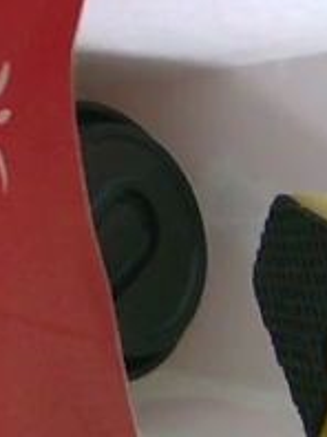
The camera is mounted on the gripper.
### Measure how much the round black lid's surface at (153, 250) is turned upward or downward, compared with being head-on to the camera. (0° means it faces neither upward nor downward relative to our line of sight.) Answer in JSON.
{"direction": "down", "degrees": 2}

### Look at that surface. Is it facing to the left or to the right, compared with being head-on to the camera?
Right

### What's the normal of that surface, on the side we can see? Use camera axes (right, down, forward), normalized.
(0.70, -0.01, -0.72)

